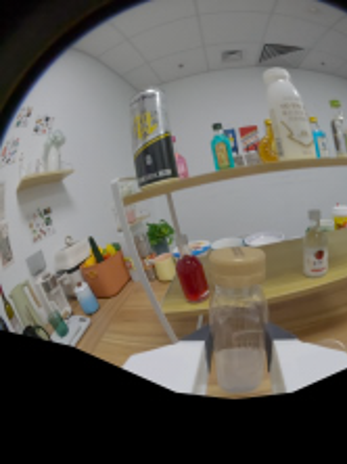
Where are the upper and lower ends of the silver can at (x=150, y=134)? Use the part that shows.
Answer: (x=146, y=89) and (x=158, y=181)
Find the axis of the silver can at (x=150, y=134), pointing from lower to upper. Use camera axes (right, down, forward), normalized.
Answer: x=-0.27, y=-0.94, z=-0.21
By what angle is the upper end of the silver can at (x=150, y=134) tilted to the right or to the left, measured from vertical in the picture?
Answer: left by 8 deg
